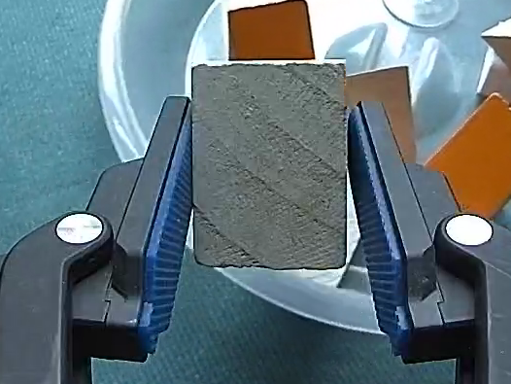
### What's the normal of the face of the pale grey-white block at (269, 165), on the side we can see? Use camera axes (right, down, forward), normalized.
x=-0.08, y=0.16, z=-0.98

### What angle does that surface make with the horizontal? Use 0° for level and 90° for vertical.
34 deg.

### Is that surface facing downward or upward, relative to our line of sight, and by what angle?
Down by 7 deg.

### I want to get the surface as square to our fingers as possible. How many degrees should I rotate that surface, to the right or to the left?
Turn it right by 5 deg.

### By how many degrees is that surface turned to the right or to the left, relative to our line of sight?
Left by 3 deg.

